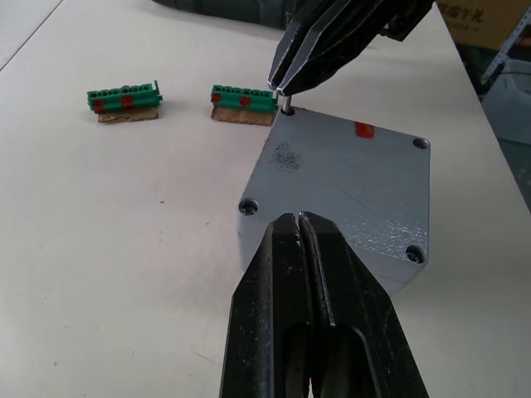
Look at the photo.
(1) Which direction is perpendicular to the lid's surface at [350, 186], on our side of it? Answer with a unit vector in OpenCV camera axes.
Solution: x=0.09, y=-0.55, z=-0.83
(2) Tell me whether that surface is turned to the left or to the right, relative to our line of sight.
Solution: Right.
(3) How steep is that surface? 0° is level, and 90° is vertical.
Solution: 2°.
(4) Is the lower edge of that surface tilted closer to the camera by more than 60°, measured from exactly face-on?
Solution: Nope.
